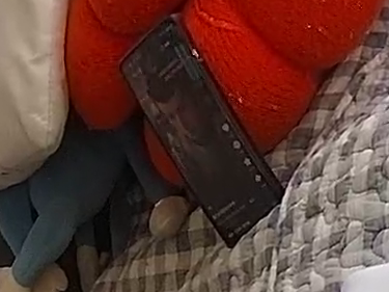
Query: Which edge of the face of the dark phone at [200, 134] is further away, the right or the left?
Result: Left.
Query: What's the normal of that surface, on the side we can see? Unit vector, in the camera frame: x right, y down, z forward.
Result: [-0.55, 0.35, -0.76]
